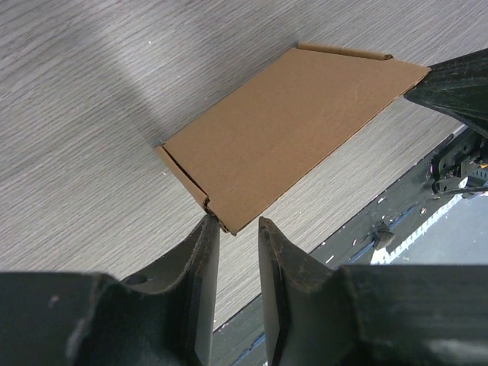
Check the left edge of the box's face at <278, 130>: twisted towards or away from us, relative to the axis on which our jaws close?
Away
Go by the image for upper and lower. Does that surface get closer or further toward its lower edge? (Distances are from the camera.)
Closer
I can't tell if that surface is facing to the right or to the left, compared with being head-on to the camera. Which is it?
Left
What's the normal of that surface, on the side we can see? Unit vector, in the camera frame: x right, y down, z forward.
[-0.39, -0.64, -0.66]
